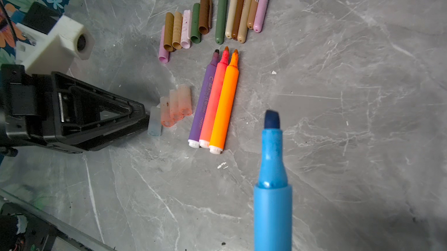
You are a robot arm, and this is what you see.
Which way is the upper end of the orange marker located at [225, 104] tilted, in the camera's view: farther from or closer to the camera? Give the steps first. Ends: upper [236, 49]; lower [215, 154]
Axis, lower to upper (right, down, forward): [0.22, -0.92, 0.32]
Result: Farther.
